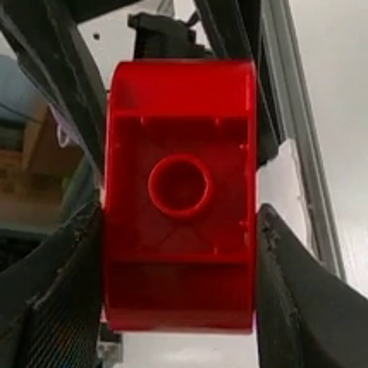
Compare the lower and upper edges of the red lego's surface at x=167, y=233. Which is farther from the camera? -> lower
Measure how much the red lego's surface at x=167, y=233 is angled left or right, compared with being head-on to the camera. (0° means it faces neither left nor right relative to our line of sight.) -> 6° left
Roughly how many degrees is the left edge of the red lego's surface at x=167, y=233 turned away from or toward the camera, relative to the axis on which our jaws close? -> 3° away
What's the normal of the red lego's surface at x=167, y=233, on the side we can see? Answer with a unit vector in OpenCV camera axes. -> [-0.09, 0.09, -0.99]
